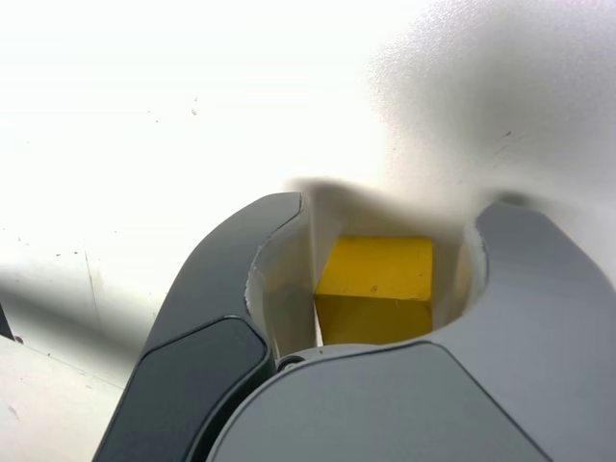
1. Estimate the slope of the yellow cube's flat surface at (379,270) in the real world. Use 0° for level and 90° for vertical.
89°
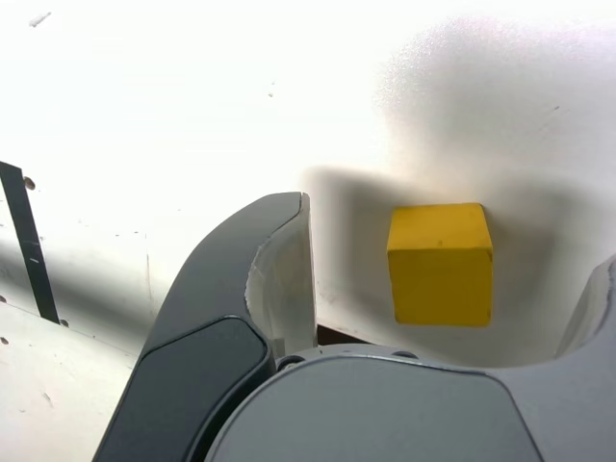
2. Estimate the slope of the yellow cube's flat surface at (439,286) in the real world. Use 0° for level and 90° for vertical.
1°
